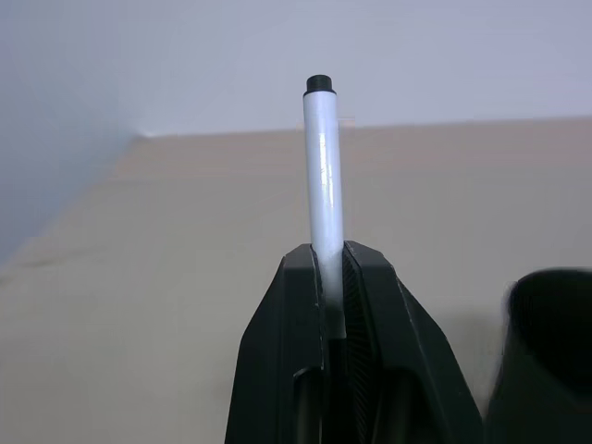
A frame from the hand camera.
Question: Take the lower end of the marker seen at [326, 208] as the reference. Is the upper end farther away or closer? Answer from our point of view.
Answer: Farther away.

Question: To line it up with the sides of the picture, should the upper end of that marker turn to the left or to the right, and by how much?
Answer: Turn it 5° right.

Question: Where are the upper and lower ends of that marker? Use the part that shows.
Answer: [315, 75] and [337, 338]

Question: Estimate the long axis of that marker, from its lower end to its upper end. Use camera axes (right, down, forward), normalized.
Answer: x=-0.06, y=-0.97, z=0.23

